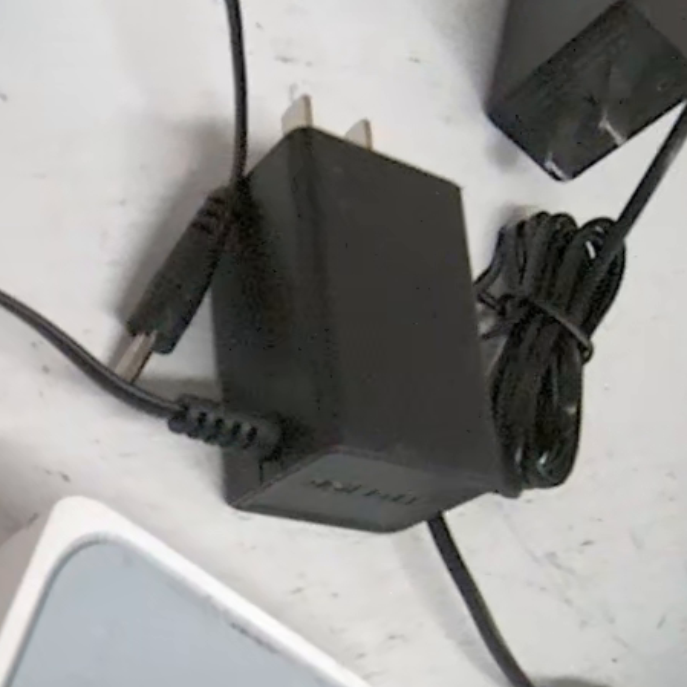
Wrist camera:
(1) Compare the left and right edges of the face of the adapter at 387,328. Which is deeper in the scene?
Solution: Right
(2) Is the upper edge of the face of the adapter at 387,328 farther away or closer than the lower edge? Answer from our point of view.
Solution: Farther away
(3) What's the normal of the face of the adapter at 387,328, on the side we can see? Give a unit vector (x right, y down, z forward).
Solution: [0.63, -0.41, -0.66]
